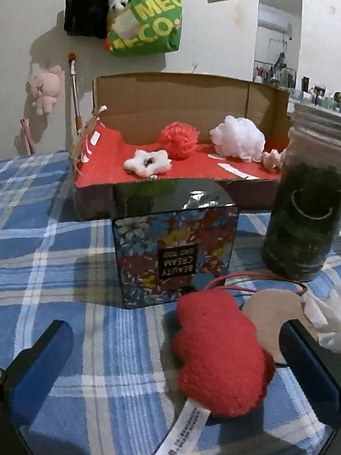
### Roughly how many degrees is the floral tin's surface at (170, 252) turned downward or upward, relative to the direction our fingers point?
22° down

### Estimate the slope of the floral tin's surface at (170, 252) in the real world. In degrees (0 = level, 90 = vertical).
88°

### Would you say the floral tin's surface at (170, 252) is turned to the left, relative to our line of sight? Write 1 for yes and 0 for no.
0

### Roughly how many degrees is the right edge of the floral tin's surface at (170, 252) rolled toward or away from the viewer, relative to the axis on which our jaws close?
16° away

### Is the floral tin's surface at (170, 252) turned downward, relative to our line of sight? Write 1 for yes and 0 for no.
1

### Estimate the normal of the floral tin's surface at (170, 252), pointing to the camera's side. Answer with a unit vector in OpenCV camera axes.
(0.26, 0.52, -0.82)

